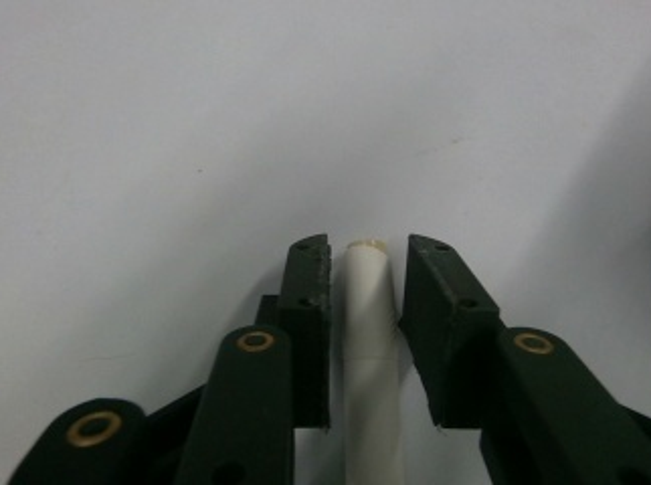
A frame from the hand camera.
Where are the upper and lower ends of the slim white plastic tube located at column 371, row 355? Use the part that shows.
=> column 369, row 241 and column 373, row 484
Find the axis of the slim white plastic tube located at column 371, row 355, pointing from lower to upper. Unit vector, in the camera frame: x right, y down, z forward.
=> (0.02, -0.92, 0.39)
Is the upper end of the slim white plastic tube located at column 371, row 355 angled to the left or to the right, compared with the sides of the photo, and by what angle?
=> 1° to the left
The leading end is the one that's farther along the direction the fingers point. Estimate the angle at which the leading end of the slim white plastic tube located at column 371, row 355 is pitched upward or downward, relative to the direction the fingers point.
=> 50° upward
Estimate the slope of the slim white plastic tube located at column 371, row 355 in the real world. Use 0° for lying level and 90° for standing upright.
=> 3°
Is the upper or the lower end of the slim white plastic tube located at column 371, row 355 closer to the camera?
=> The lower end
